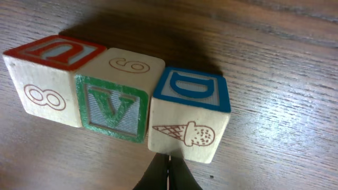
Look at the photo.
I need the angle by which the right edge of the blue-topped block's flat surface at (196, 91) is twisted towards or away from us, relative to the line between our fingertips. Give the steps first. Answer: Normal (right, down, forward): (0.14, -0.81, -0.57)
Line between the fingertips: (1.00, 0.01, 0.00)
Result: away by 8°
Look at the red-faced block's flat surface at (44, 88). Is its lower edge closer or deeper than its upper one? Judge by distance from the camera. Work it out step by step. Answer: Normal (right, down, forward): (-0.19, 0.52, -0.83)
Result: deeper
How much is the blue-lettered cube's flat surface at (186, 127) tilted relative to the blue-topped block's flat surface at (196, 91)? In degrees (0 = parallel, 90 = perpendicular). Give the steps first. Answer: Normal (right, down, forward): (-0.16, 0.51, -0.85)
Other normal: (0.14, -0.81, -0.57)
Result: 87°
